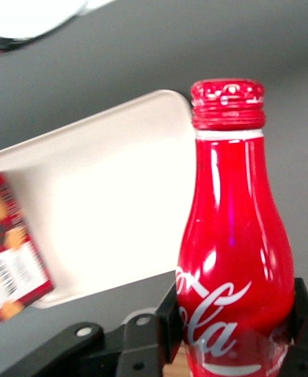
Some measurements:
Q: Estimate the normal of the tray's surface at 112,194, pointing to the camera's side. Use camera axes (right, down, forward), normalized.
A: [-0.39, 0.11, -0.92]
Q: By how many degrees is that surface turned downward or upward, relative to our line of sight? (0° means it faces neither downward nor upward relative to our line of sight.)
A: Down by 8°.
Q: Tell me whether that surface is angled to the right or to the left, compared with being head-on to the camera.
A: Left.
